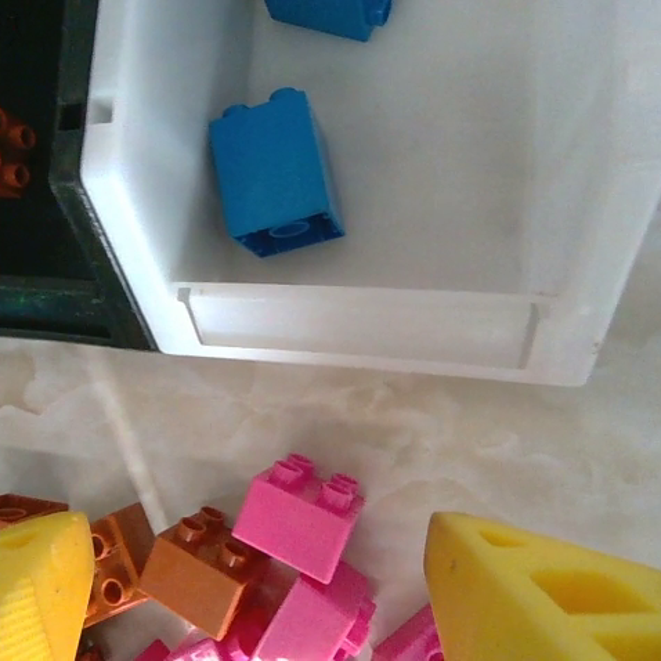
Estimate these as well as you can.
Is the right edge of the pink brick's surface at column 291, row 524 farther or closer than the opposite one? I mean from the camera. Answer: closer
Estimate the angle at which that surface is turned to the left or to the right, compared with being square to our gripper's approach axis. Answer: 21° left
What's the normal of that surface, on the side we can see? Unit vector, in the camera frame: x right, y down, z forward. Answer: x=-0.18, y=-0.12, z=-0.98
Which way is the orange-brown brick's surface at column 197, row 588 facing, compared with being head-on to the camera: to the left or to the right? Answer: left
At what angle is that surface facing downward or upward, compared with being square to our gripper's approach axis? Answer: 32° up
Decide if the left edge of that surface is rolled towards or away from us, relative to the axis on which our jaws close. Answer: away
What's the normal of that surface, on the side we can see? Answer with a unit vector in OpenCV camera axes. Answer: x=-0.18, y=-0.11, z=-0.98
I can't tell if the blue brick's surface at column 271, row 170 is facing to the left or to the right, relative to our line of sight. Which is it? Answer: left
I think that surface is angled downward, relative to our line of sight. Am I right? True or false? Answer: false
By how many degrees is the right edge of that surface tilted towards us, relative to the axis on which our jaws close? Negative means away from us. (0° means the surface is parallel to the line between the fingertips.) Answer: 17
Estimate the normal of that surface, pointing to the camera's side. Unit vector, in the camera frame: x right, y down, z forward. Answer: x=-0.16, y=-0.08, z=-0.98
